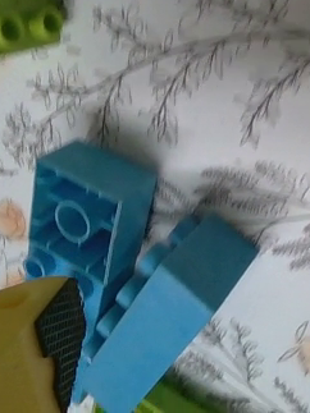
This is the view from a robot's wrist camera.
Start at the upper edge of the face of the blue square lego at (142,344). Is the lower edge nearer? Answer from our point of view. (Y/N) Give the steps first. Normal (right, down, forward): (-0.53, 0.42, -0.73)
Result: N
